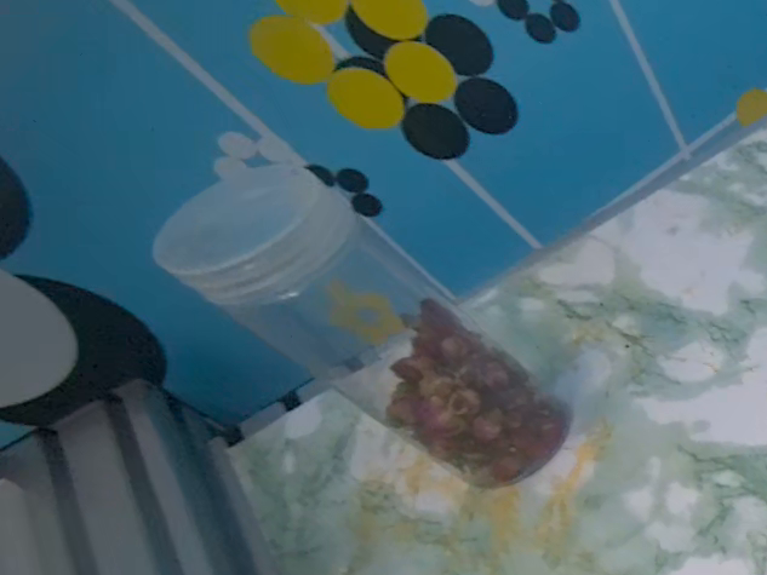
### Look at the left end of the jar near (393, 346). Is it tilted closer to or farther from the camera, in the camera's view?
closer

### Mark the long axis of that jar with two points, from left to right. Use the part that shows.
(208, 187) and (537, 469)

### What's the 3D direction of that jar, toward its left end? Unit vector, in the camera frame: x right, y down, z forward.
[-0.57, -0.65, -0.50]

